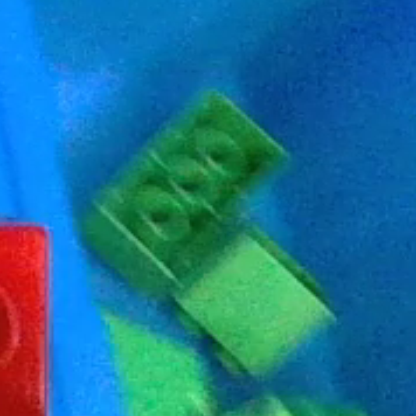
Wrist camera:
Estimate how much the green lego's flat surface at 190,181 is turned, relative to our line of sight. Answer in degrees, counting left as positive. -28
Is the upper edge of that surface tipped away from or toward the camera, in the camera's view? away
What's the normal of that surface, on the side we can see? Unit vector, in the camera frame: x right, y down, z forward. [0.45, -0.33, -0.83]
